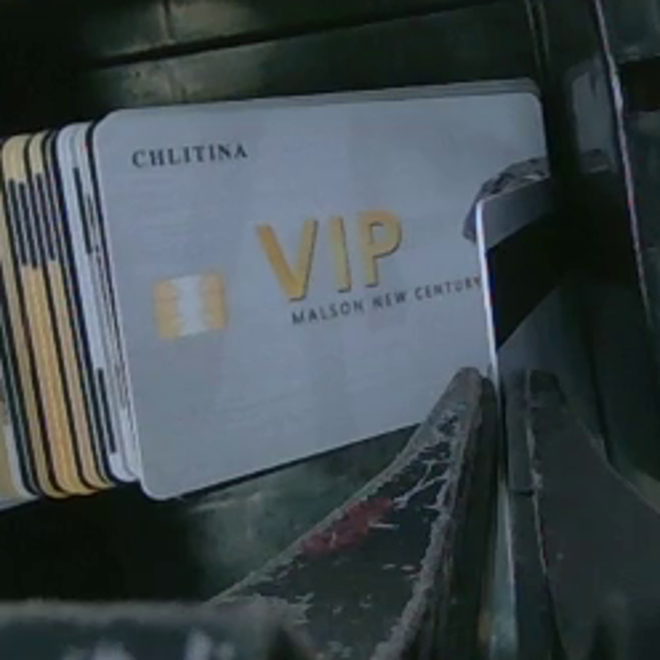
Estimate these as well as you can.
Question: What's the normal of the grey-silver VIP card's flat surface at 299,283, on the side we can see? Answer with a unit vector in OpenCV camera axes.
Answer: [0.29, 0.11, -0.95]

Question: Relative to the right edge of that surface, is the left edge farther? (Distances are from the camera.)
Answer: No

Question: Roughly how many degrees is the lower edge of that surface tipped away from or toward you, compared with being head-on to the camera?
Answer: Away by 4°

